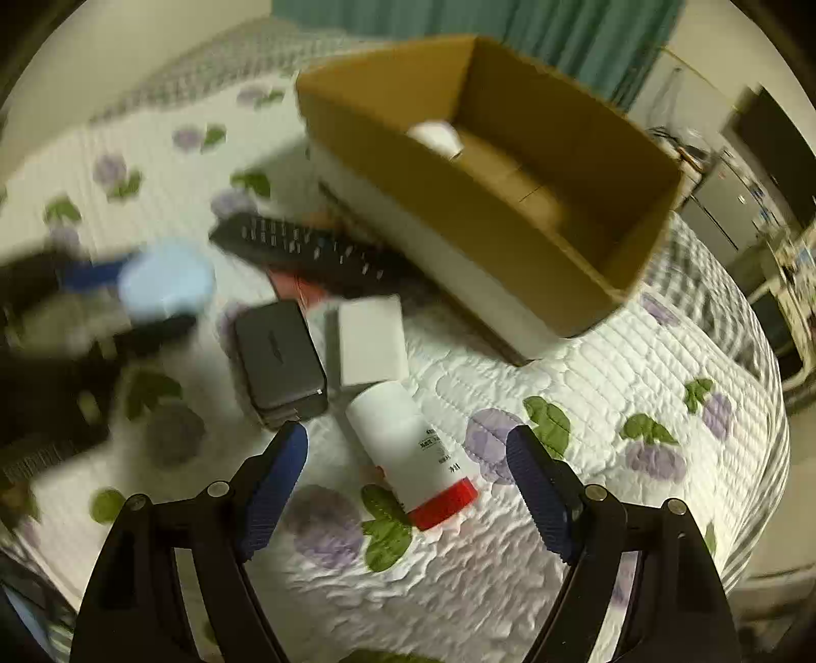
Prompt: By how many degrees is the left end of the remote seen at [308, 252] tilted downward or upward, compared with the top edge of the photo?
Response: 17 degrees upward.

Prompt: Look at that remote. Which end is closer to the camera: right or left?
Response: The right end.

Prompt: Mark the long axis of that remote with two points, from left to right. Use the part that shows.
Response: [212, 226] and [405, 283]

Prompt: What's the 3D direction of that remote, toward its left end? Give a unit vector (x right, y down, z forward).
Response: (-0.94, -0.34, 0.08)

